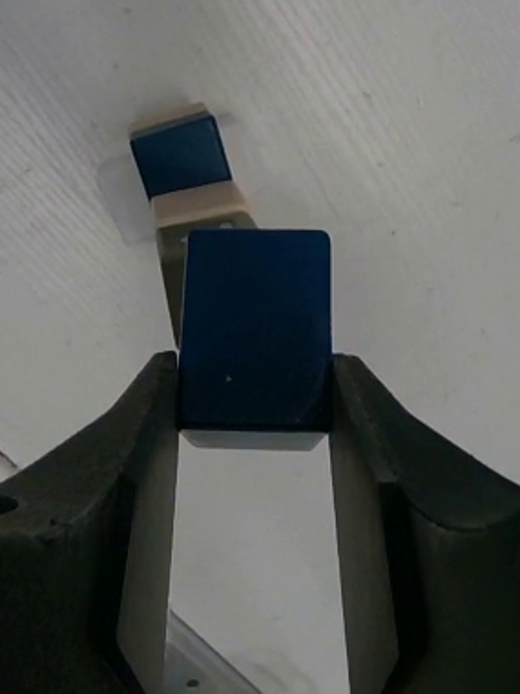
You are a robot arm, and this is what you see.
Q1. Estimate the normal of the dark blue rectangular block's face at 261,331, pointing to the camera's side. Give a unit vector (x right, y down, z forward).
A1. (0.03, -0.21, -0.98)

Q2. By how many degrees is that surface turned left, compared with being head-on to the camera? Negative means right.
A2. -2

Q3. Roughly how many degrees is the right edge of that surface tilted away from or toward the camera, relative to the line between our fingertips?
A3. Away by 2°

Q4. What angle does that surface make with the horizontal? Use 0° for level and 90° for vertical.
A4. 41°

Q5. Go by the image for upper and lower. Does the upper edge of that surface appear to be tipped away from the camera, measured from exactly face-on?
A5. Yes

